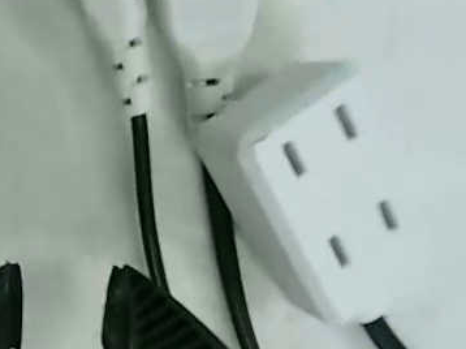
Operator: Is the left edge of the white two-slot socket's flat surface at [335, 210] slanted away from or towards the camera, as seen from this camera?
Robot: towards
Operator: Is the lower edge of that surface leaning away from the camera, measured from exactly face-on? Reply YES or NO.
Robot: YES
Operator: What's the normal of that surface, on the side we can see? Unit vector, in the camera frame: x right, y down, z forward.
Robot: x=0.45, y=0.14, z=-0.88
